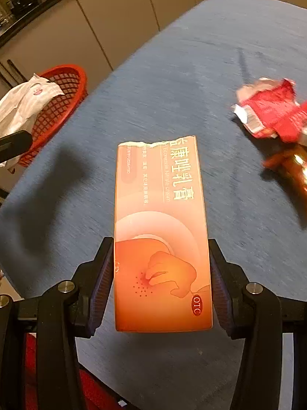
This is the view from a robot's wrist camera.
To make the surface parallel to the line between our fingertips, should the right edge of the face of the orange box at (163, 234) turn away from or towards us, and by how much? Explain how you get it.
Normal (right, down, forward): (-0.20, -0.31, -0.93)
Line between the fingertips: (1.00, 0.00, -0.01)
Result: Turn it away from us by 11°.
